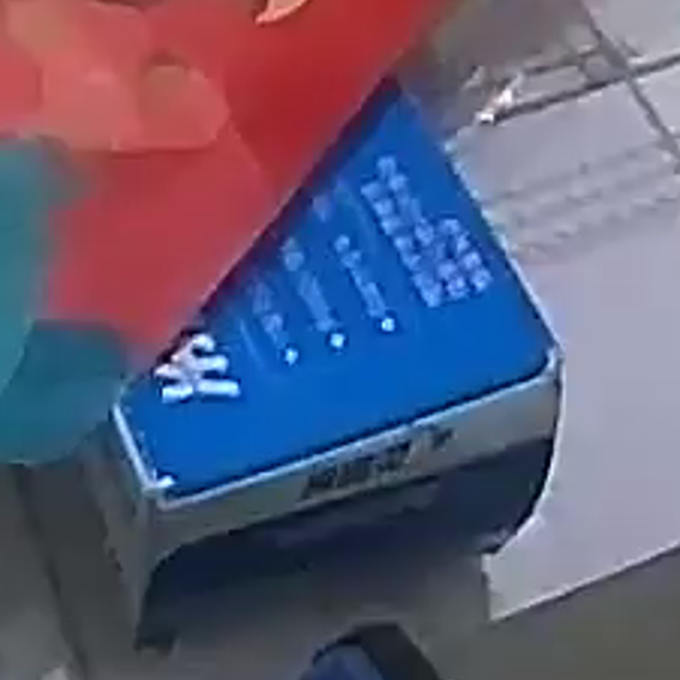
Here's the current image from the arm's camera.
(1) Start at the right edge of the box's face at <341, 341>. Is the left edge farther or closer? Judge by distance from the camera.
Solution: Closer.
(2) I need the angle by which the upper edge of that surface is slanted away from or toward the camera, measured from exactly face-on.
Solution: Away by 35°.
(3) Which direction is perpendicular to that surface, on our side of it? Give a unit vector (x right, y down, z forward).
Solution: (0.20, -0.56, -0.81)
